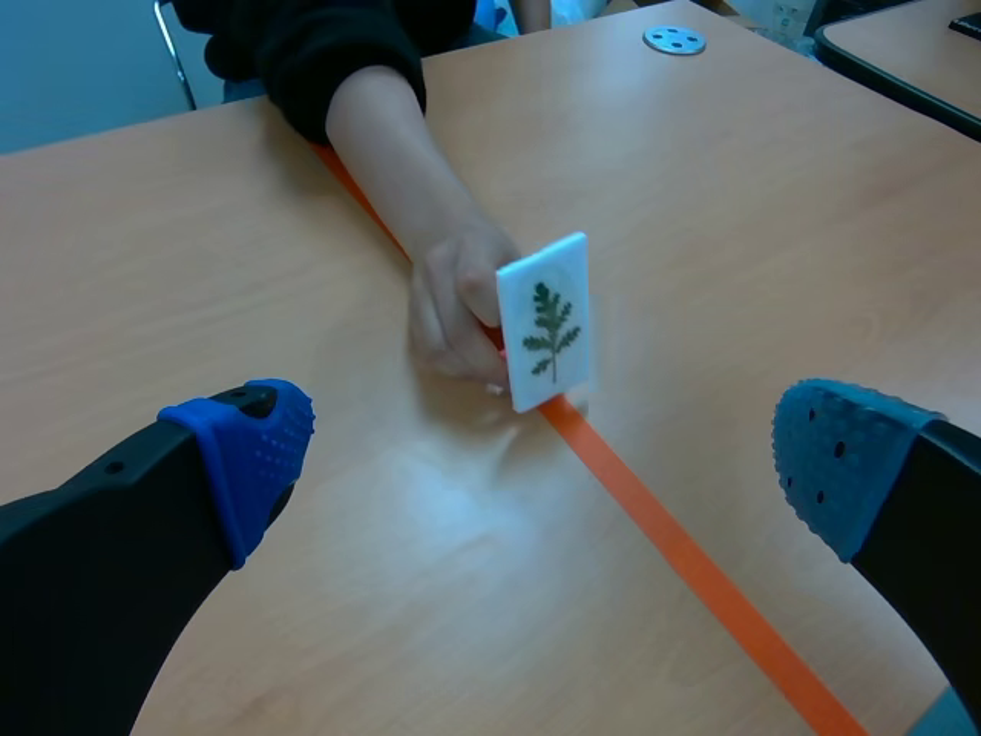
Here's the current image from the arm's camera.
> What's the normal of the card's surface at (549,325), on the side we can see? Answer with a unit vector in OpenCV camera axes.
[0.56, 0.47, -0.69]
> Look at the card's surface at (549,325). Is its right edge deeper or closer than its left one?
Deeper
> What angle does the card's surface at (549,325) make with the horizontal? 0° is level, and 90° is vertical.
73°
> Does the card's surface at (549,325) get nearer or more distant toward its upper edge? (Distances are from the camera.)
Nearer
